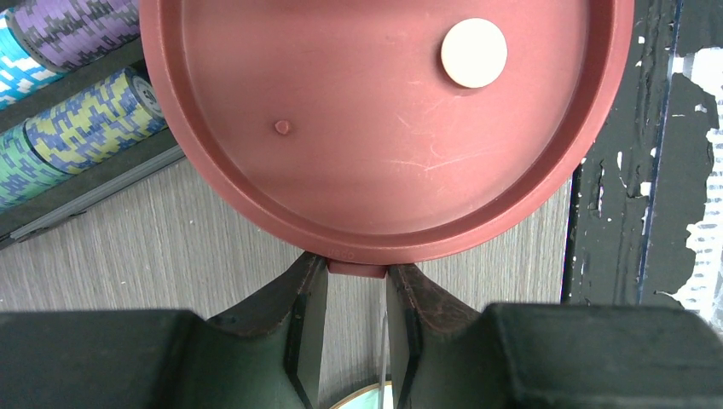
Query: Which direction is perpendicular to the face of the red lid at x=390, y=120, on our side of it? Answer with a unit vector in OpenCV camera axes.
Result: [0.01, 0.18, -0.98]
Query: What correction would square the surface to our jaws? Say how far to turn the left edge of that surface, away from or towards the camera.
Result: 0 degrees.
